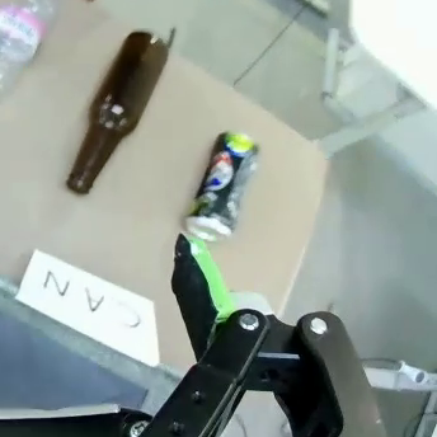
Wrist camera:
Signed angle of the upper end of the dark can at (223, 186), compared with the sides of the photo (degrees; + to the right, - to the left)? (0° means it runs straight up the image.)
18
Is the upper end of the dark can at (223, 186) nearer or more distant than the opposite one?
more distant
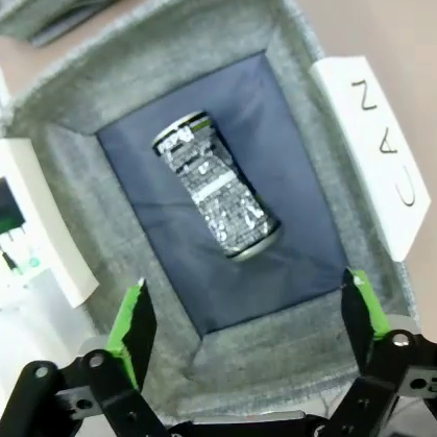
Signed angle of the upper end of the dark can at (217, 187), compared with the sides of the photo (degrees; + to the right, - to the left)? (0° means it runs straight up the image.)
-32
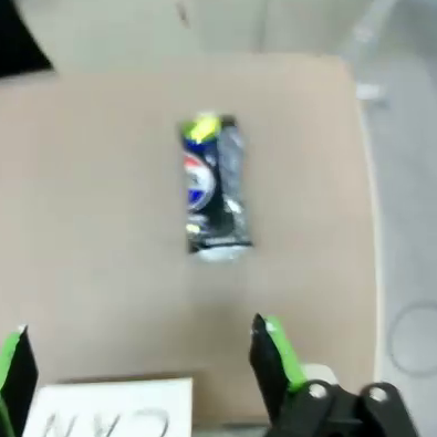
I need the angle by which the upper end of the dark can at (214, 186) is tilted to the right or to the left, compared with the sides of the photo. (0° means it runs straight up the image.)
5 degrees left
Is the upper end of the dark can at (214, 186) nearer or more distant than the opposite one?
more distant
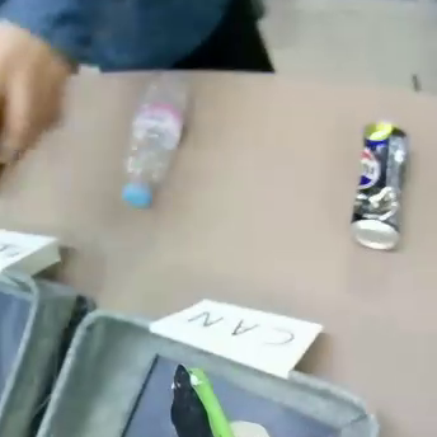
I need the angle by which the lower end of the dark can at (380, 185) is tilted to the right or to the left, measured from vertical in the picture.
8 degrees left
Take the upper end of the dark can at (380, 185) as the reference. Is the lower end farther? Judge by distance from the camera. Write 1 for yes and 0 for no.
0
